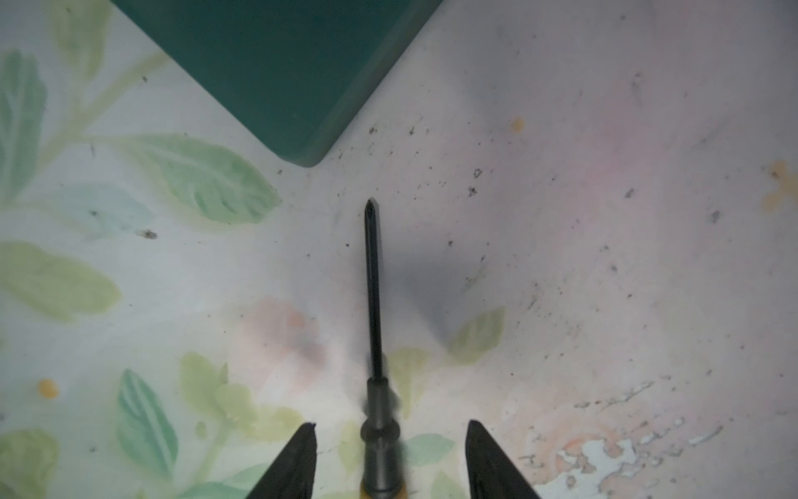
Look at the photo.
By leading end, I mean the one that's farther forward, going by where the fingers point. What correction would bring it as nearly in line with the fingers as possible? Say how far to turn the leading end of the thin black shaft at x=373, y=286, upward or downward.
Turn it 74° down.
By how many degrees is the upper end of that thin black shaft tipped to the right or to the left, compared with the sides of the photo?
2° left.
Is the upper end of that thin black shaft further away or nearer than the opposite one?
Nearer.
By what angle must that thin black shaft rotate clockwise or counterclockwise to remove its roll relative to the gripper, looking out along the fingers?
Turn it 2° CW.
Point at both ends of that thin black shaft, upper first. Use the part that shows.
x=369, y=199 and x=377, y=378
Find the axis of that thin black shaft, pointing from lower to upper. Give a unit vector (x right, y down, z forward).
x=-0.03, y=-0.99, z=-0.14
